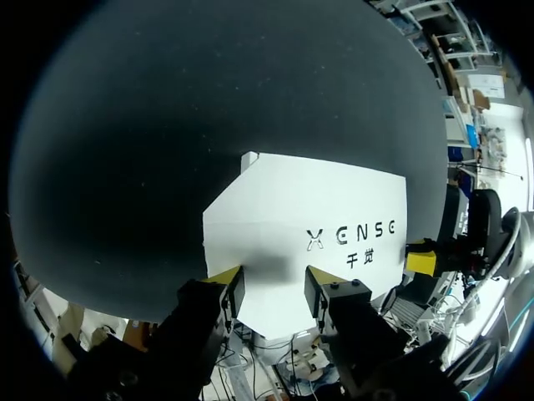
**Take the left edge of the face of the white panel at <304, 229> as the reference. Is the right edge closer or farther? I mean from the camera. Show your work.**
Normal (right, down, forward): x=0.28, y=-0.01, z=-0.96
Result: Farther

